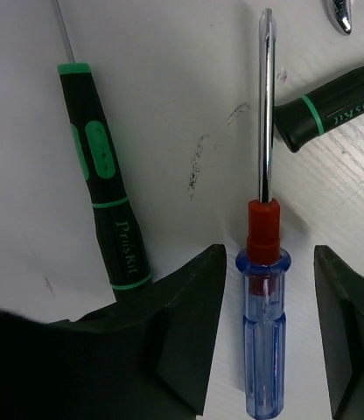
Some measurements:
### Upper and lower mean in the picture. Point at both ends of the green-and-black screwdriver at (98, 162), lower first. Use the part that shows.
(133, 295) and (56, 0)

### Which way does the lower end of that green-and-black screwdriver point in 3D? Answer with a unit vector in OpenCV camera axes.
x=0.18, y=0.95, z=0.25

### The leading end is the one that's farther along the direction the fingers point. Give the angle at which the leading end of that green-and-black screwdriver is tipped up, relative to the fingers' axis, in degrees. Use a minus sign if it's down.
57

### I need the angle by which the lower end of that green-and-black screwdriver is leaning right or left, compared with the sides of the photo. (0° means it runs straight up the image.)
Right by 15 degrees

